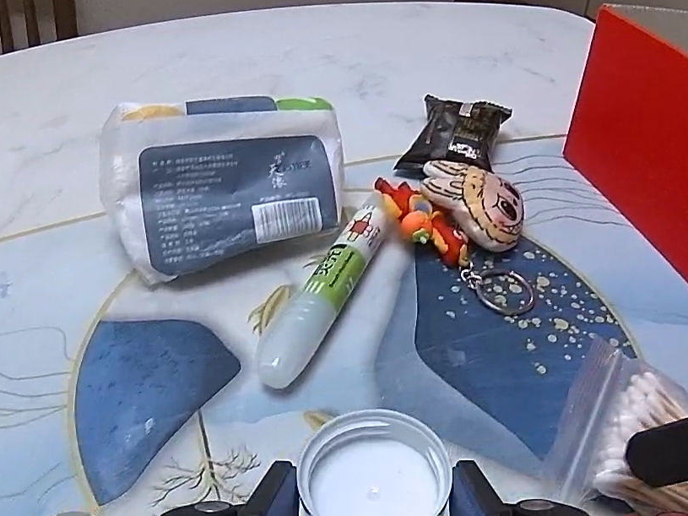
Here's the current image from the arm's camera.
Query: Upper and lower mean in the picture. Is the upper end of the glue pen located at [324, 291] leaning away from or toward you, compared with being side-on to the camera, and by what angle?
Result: 41 degrees away from me
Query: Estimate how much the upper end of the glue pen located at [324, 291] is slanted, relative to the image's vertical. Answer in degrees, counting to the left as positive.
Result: -34
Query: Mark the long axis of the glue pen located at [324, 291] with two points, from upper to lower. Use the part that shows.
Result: [387, 200] and [262, 383]
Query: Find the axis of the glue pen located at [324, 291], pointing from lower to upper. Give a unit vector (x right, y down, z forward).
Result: [0.42, -0.61, 0.68]
